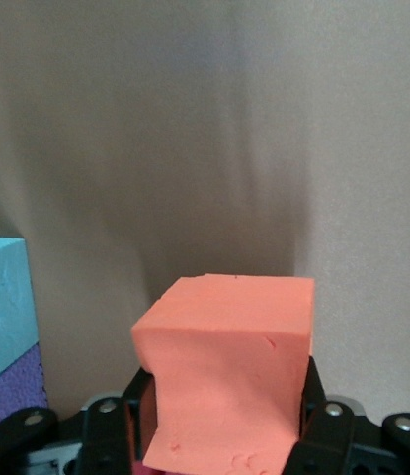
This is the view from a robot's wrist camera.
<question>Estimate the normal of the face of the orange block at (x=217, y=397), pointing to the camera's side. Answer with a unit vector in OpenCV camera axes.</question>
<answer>[-0.27, 0.19, -0.94]</answer>
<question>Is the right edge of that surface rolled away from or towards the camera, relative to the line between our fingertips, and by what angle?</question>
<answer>Towards by 8°</answer>
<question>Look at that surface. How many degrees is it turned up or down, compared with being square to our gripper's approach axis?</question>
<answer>Down by 7°</answer>
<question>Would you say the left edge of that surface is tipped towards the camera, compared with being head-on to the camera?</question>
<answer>No</answer>
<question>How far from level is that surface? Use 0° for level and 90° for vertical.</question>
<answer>7°</answer>
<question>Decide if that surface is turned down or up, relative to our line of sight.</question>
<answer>Down</answer>
